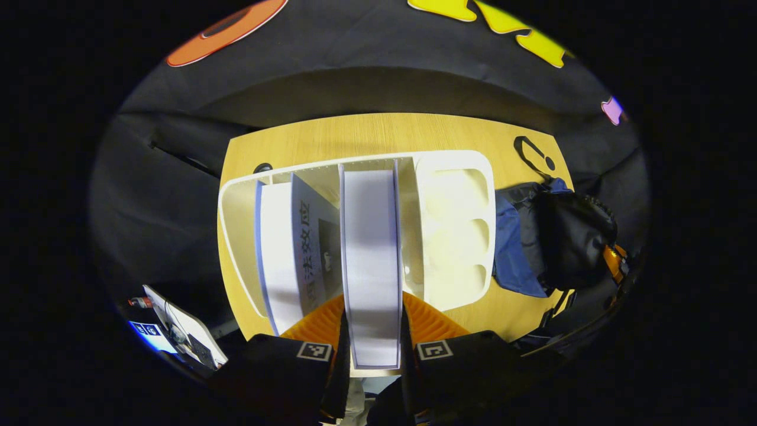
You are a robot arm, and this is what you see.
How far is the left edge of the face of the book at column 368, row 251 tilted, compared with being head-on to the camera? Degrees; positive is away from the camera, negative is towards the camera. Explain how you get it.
Normal (right, down, forward): (0.05, -0.10, -0.99)
Result: 0

